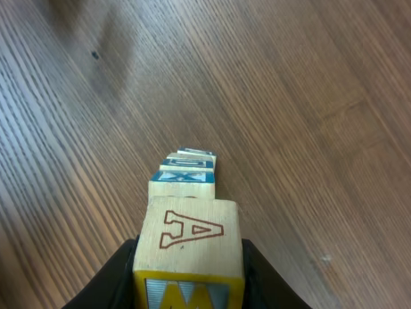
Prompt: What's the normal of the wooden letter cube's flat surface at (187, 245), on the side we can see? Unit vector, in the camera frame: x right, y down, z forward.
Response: (0.03, -0.79, -0.61)

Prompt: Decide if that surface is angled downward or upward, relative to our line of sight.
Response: upward

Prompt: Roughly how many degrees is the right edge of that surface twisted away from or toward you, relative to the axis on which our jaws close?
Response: 0°

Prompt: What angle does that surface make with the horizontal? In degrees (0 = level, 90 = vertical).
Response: 58°

